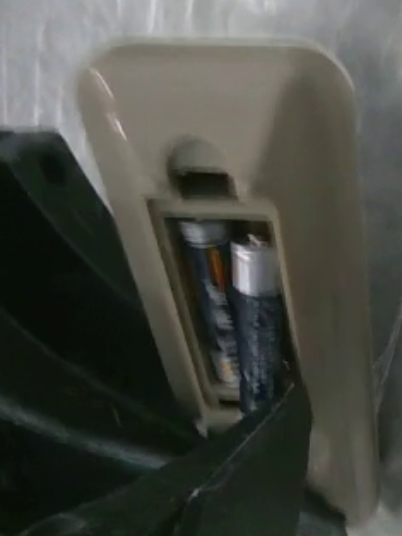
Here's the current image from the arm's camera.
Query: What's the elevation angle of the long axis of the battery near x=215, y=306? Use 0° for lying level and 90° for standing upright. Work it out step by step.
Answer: Ends: upper x=201, y=219; lower x=229, y=392
Axis, lower to upper (right, down, forward): (-0.13, -0.82, -0.56)
Up: (-0.92, 0.15, -0.37)
Result: 12 degrees.
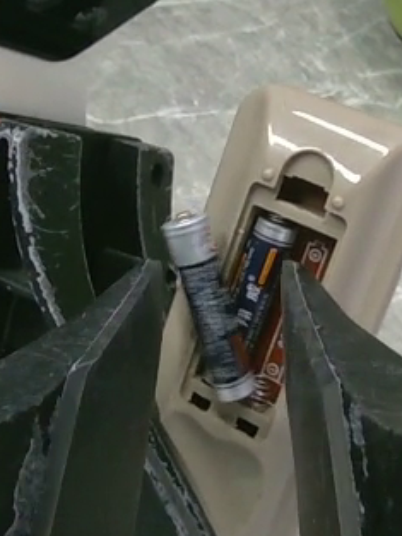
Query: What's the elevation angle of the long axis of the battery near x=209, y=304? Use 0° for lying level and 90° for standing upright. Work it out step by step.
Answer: Ends: upper x=182, y=212; lower x=237, y=400
Axis, lower to upper (right, down, forward): (-0.28, -0.96, -0.08)
Up: (-0.13, -0.36, -0.92)
Result: 27 degrees.
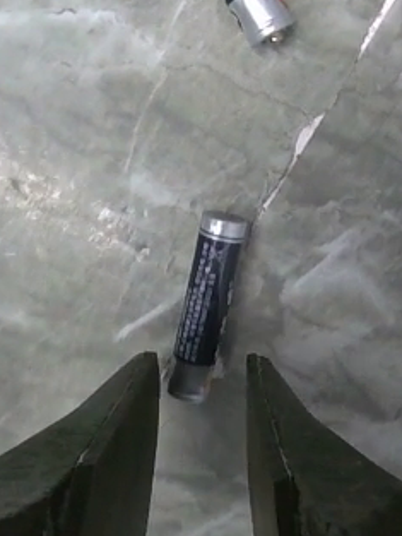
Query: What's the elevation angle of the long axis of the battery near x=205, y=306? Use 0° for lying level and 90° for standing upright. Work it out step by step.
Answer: Ends: upper x=224, y=212; lower x=186, y=401
Axis, lower to upper (right, down, forward): (0.19, -0.96, -0.22)
Up: (-0.12, 0.27, -0.96)
Result: 4 degrees.
